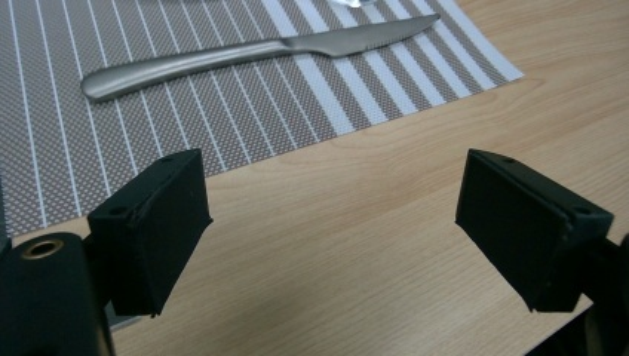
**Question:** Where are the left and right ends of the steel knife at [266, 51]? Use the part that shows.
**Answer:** [78, 81] and [440, 25]

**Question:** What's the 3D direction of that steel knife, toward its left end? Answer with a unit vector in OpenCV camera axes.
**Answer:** x=-0.91, y=0.27, z=-0.31

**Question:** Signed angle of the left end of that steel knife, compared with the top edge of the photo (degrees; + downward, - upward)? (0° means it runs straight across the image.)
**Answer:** 9

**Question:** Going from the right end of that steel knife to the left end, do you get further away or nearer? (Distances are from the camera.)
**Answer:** Nearer.

